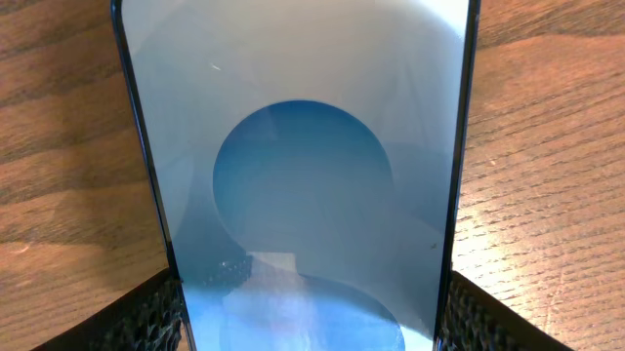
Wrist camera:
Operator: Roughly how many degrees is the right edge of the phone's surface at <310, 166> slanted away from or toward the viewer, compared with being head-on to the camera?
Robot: Toward by 2°
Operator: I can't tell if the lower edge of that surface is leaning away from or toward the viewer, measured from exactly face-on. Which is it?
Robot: Away
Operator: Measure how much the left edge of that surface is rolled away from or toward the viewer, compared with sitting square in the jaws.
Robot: Away by 1°
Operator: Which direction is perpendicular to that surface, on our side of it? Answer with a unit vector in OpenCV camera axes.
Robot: x=-0.02, y=0.27, z=-0.96
